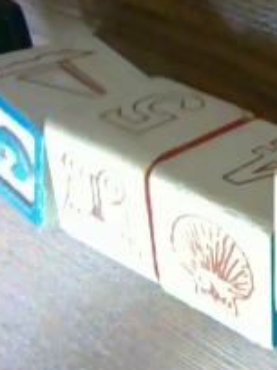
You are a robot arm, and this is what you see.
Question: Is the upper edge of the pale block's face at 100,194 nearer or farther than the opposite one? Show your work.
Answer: Normal (right, down, forward): [-0.77, 0.36, -0.52]
Result: nearer

